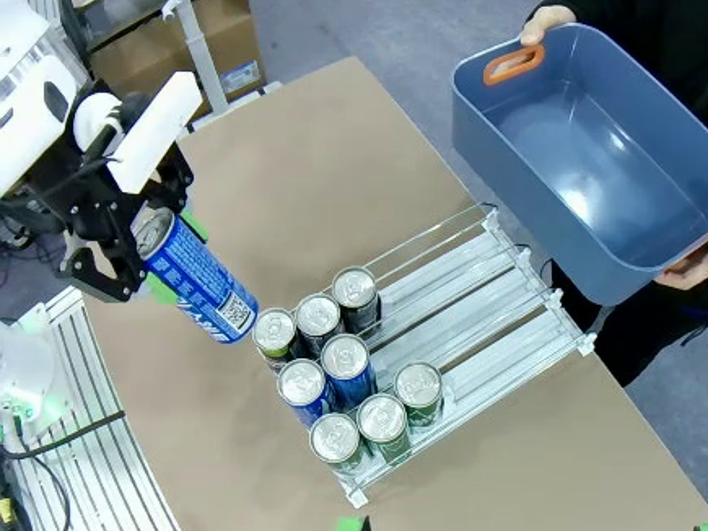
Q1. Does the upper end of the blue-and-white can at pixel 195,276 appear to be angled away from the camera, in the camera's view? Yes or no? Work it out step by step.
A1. Ends: upper 145,219; lower 246,333
Axis, lower to upper (right, down, forward): (-0.38, -0.63, -0.68)
Result: No.

